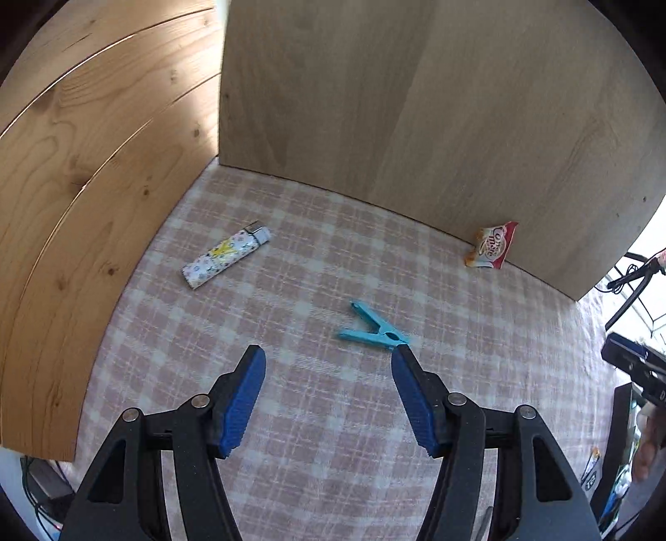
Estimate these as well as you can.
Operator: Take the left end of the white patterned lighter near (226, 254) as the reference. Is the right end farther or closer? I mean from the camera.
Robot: farther
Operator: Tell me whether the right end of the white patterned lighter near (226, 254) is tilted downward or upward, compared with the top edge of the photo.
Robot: up
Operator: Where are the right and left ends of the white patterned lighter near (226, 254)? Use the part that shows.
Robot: (266, 226) and (187, 283)
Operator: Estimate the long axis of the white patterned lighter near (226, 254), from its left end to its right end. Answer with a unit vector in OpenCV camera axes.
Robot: [0.70, -0.57, 0.43]
